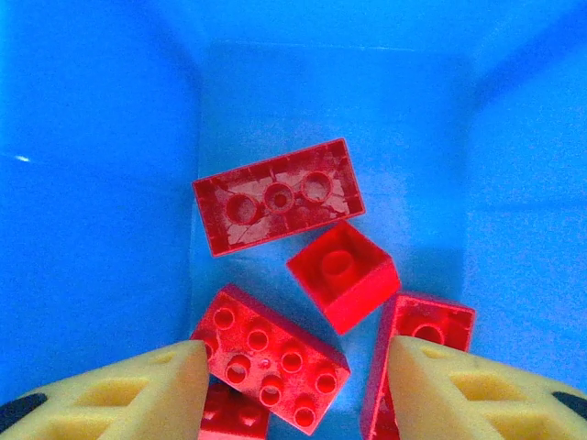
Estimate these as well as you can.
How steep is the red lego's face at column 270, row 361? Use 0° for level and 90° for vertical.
2°
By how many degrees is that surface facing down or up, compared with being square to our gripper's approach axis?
27° up
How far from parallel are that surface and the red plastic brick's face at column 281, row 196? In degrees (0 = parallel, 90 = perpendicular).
3°
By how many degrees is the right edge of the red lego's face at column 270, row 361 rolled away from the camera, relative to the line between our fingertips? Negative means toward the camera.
1
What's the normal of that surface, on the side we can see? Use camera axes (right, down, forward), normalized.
[0.00, -0.03, -1.00]
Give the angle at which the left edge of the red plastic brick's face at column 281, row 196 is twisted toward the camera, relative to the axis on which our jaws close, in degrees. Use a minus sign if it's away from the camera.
-1
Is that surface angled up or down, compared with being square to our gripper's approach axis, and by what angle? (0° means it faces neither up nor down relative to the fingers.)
25° up
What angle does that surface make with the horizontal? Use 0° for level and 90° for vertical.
1°
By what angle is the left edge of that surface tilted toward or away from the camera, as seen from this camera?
4° away from the camera
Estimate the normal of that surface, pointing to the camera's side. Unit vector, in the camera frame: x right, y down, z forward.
[-0.03, 0.00, -1.00]
